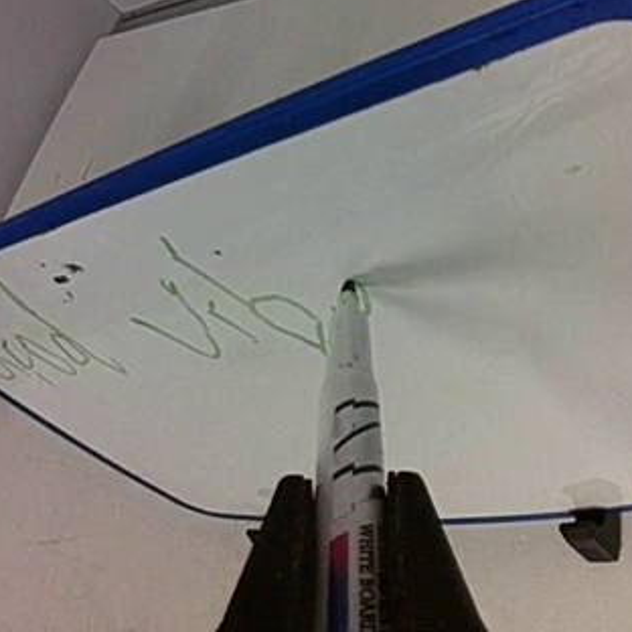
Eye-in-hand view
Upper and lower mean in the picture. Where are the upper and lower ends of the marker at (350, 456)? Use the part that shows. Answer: (350, 282) and (350, 631)
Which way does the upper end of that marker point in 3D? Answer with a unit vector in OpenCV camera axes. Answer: (0.05, -0.47, 0.88)
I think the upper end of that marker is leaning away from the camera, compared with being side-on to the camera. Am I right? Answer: yes
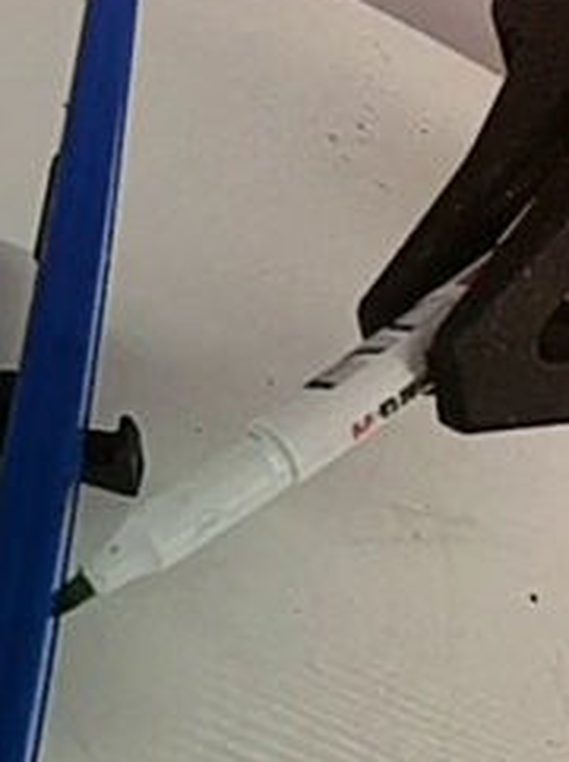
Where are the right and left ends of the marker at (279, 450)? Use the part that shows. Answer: (495, 281) and (59, 613)
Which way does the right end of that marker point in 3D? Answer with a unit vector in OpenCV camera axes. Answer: (0.75, -0.55, 0.37)
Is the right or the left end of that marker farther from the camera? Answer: right
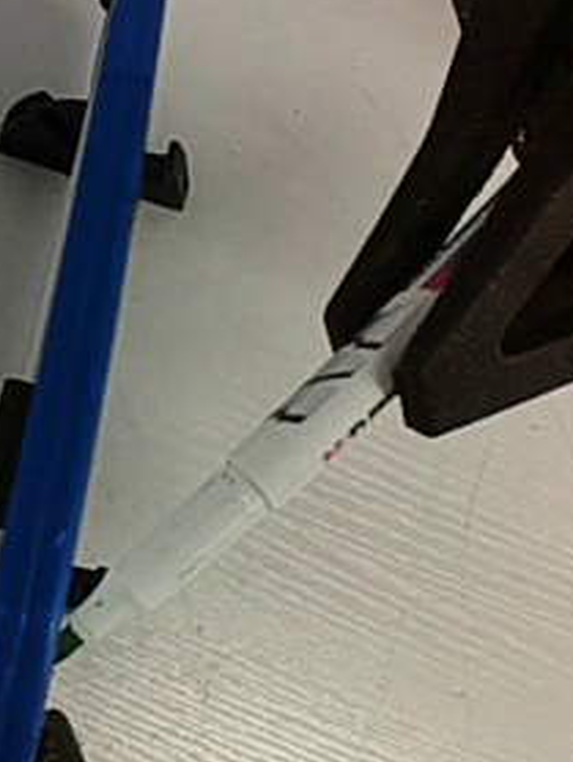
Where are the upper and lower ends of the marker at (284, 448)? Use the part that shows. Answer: (491, 222) and (61, 658)
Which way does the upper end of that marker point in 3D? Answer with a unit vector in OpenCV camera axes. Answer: (0.69, -0.69, 0.23)
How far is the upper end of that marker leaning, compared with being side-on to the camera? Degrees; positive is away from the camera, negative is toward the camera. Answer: 12
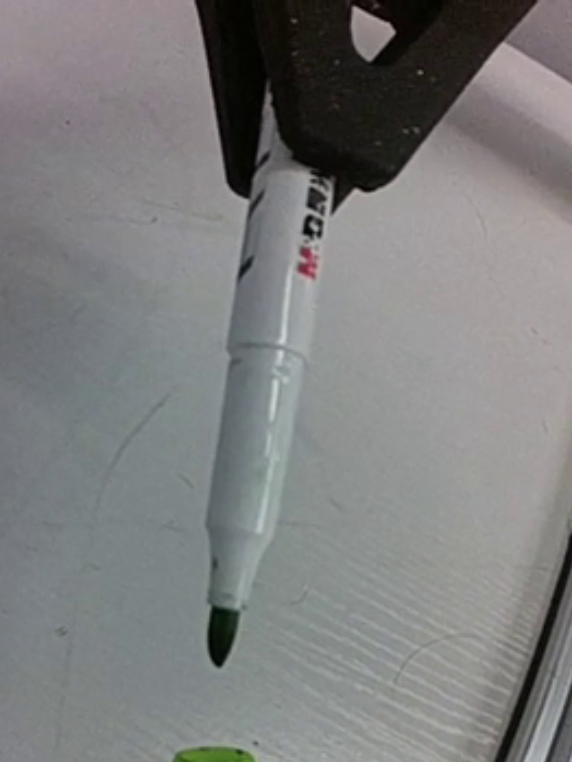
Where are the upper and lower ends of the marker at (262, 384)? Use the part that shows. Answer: (304, 104) and (219, 665)
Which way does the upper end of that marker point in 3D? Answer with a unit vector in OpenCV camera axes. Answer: (0.14, -0.96, 0.23)
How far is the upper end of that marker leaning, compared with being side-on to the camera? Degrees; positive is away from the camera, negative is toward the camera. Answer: 15
